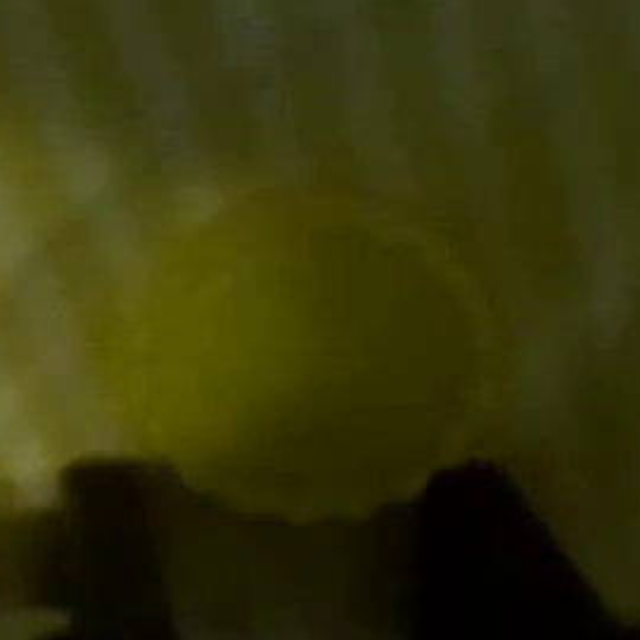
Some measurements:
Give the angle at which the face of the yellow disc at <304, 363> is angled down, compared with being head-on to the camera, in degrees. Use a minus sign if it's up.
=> 20
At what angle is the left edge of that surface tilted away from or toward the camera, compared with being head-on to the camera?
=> 6° toward the camera.
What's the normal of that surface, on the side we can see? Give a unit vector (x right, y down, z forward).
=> (0.11, 0.31, -0.95)
